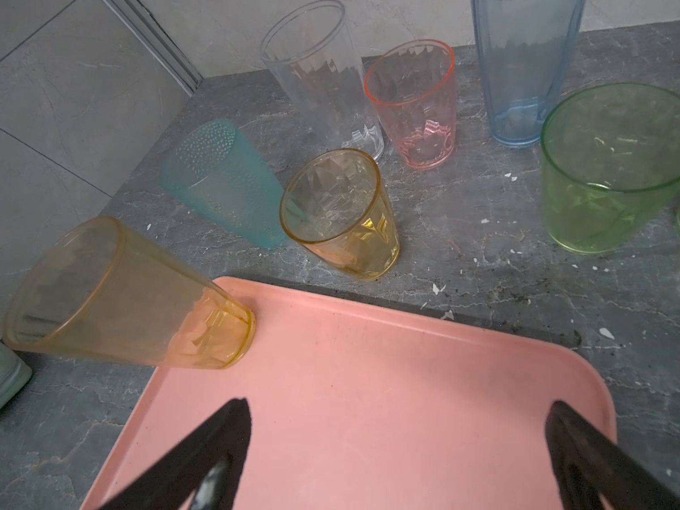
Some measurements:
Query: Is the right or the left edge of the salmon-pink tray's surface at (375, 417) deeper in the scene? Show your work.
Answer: Normal (right, down, forward): x=-0.44, y=-0.45, z=-0.77
Result: left
